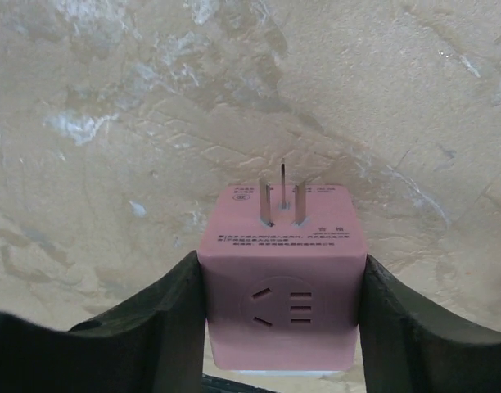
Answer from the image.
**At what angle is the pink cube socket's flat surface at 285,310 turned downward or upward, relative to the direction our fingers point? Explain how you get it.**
Normal (right, down, forward): [-0.10, 0.41, -0.91]
Fingers: [0.07, -0.72, 0.69]
Result: Up by 22°

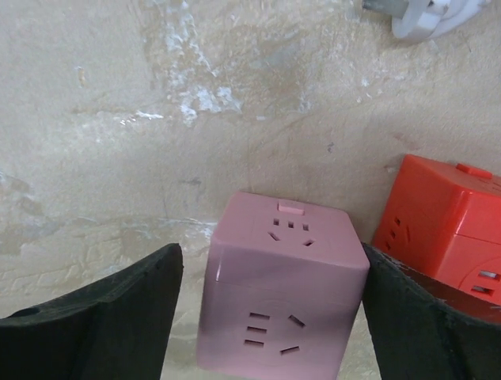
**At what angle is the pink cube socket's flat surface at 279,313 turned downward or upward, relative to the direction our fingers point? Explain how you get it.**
Normal (right, down, forward): [-0.07, 0.25, -0.97]
Fingers: [0.04, -0.72, 0.70]
Result: Up by 32°

